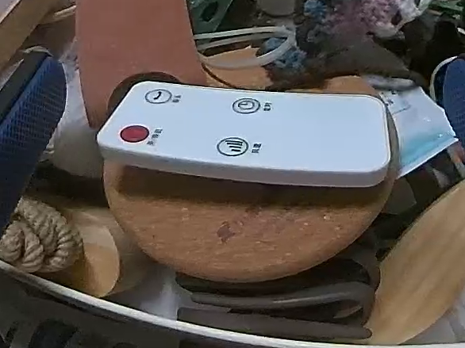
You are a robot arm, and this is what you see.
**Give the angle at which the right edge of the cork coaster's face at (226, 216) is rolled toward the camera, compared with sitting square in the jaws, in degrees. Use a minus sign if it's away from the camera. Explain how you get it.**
Normal (right, down, forward): x=-0.21, y=-0.43, z=-0.88
Line between the fingertips: x=1.00, y=0.01, z=-0.04
Result: 10

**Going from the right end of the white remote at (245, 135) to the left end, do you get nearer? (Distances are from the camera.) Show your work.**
Ends: left (99, 115); right (391, 141)
Axis, right to left (right, down, forward): x=-0.97, y=-0.11, z=0.20
Result: Nope

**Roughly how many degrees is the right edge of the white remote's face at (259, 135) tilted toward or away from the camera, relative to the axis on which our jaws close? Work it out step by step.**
Normal (right, down, forward): x=-0.06, y=-0.73, z=-0.69
Line between the fingertips: x=1.00, y=0.01, z=-0.04
Result: 2 deg toward

